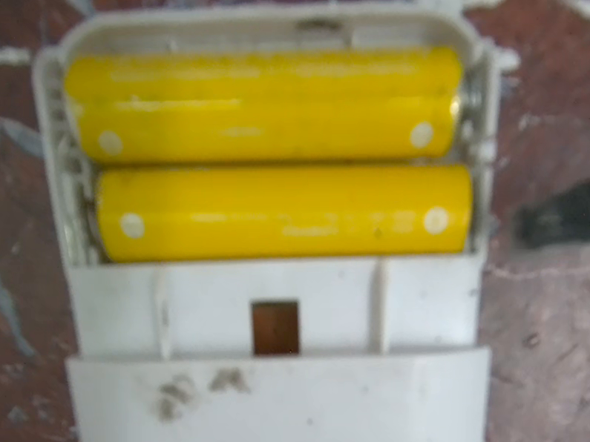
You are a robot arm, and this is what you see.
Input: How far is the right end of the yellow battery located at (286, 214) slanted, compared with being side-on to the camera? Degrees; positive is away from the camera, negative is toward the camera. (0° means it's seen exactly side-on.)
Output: -3
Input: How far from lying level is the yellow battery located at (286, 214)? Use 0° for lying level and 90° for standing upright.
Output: 0 degrees
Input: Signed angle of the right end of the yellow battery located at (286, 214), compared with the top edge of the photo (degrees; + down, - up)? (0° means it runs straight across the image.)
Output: -1
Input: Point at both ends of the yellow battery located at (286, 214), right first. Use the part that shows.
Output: (471, 212) and (97, 217)
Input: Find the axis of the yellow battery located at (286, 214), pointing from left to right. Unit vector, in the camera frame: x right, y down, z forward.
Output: x=1.00, y=-0.01, z=-0.04
